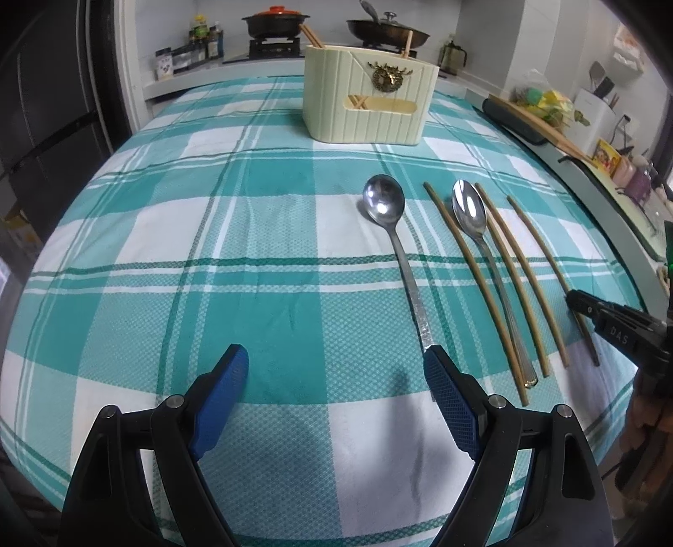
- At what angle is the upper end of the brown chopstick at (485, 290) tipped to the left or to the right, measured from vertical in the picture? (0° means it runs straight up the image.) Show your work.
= Ends: upper (425, 181); lower (525, 406)
Result: left by 24 deg
